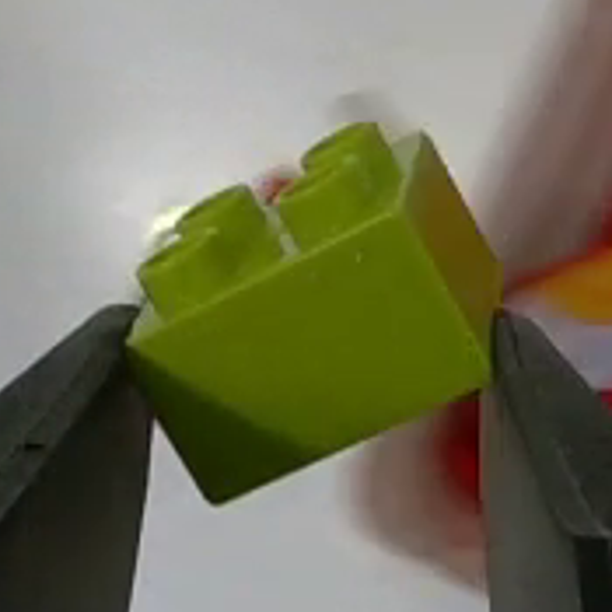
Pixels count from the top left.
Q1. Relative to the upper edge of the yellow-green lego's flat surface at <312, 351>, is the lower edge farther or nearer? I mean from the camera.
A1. Farther.

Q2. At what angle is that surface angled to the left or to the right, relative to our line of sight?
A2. 7 degrees left.

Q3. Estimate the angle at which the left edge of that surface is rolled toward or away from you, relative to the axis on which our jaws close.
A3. 3 degrees away.

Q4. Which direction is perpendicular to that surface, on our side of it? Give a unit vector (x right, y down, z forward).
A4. x=-0.11, y=0.40, z=-0.91

